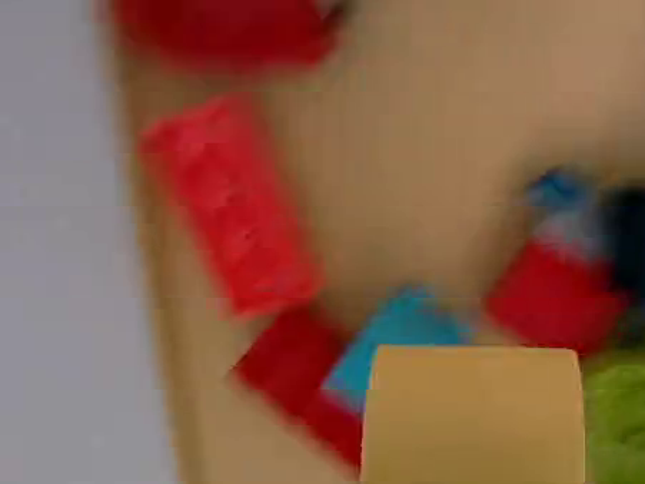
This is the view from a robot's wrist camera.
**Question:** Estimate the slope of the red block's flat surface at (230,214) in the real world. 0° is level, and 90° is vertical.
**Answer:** 7 deg

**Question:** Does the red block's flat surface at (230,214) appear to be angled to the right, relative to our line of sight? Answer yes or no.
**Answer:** no

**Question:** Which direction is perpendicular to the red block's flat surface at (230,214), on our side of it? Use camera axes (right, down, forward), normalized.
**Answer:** (-0.29, 0.18, -0.94)

